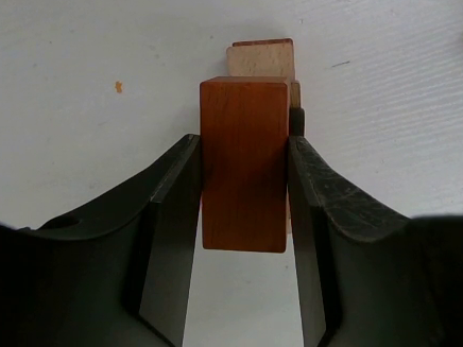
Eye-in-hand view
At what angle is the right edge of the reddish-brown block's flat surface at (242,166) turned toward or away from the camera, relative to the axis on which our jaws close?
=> Toward the camera by 6 degrees.
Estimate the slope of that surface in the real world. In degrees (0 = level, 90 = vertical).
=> 3 degrees.
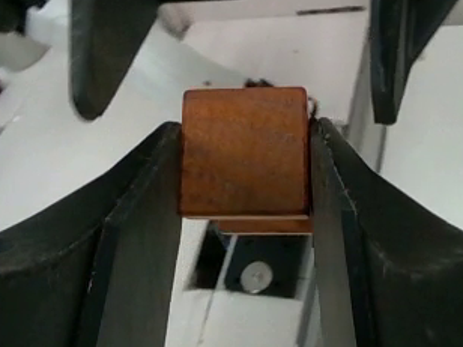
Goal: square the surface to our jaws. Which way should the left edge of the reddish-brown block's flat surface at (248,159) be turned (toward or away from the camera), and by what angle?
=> Turn it toward the camera by 5 degrees.
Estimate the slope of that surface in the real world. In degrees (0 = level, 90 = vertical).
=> 29 degrees.
